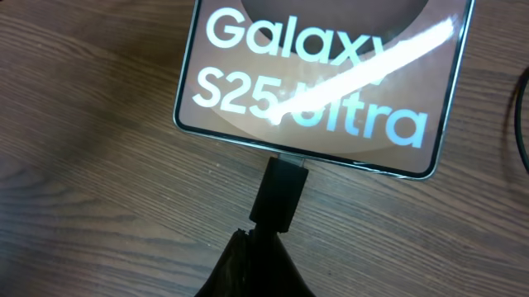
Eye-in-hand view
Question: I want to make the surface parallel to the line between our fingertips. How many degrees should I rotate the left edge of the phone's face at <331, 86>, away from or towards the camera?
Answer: Turn it towards the camera by 6 degrees

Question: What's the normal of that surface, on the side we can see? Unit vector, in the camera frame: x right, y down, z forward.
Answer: (-0.10, 0.00, -0.99)

